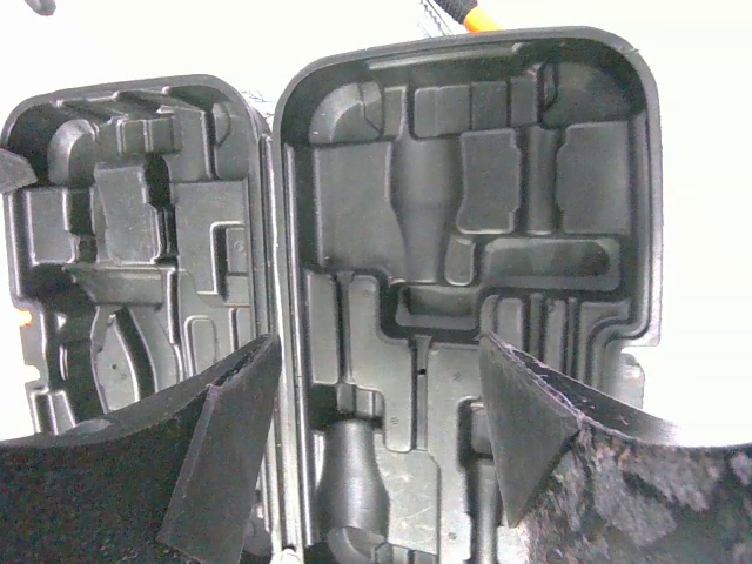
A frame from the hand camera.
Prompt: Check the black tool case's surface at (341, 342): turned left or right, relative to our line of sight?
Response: Left

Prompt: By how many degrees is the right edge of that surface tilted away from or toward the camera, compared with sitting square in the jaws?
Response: 17 deg toward

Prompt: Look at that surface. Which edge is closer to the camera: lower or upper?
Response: Upper

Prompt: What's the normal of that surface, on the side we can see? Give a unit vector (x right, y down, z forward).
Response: (-0.31, 0.13, -0.94)

